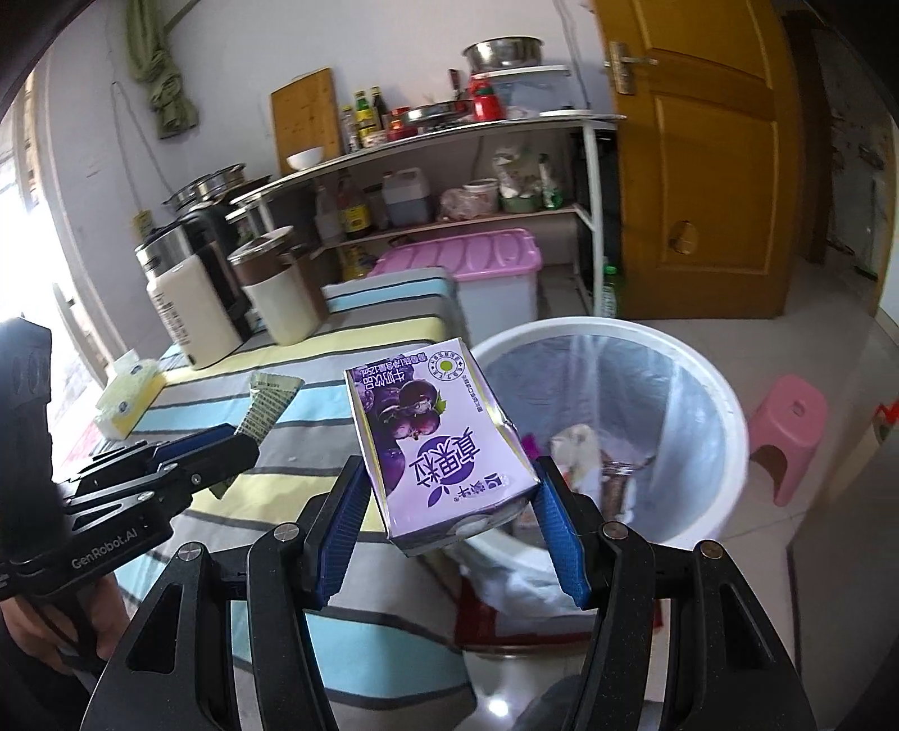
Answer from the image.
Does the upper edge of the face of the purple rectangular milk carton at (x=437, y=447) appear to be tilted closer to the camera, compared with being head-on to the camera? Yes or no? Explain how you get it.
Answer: Normal (right, down, forward): [-0.02, -0.63, -0.77]
Result: no
